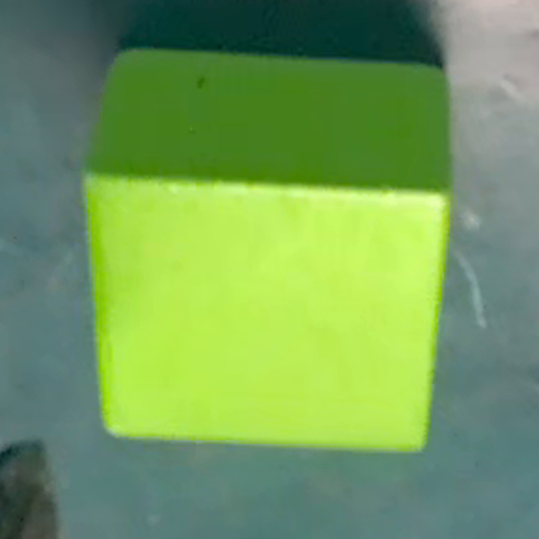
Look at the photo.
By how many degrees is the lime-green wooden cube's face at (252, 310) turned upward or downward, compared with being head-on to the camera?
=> 48° down
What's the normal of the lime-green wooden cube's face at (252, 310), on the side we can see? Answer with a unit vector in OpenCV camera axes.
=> (-0.08, 0.72, -0.69)
